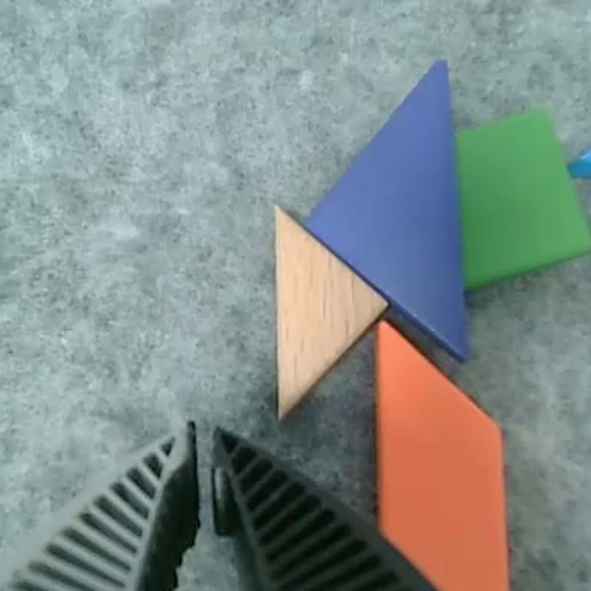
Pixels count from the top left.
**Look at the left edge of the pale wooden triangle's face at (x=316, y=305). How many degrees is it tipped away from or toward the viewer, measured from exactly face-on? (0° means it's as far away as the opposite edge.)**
toward by 6°

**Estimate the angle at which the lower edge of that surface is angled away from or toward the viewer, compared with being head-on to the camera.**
toward by 12°

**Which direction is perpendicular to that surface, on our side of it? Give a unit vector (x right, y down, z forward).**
x=0.08, y=-0.23, z=-0.97

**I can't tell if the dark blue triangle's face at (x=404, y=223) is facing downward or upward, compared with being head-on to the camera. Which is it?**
up

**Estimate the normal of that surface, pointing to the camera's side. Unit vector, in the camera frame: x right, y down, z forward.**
x=-0.07, y=-0.12, z=-0.99

